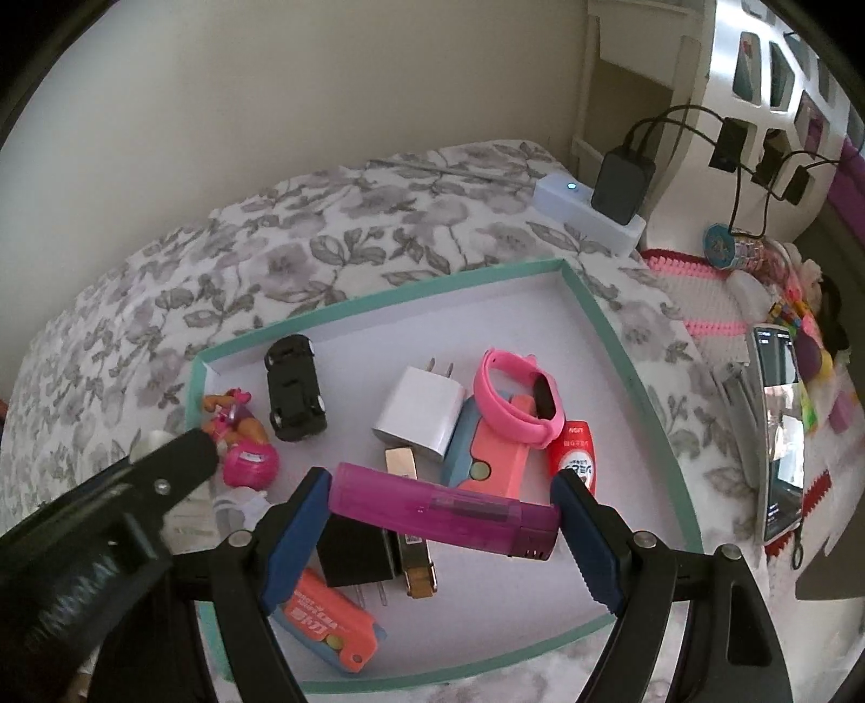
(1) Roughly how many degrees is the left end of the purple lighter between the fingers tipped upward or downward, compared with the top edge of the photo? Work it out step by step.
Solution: Ends: left <332, 483>; right <556, 536>
Result: up by 13°
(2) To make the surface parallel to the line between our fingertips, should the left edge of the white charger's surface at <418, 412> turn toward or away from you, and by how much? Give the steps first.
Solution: Normal (right, down, forward): (-0.02, -0.53, -0.85)
Line between the fingertips: (1.00, 0.00, -0.02)
Result: 0°
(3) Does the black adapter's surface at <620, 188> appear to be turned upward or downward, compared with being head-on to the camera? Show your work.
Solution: Normal (right, down, forward): (-0.66, 0.68, -0.32)
Result: down
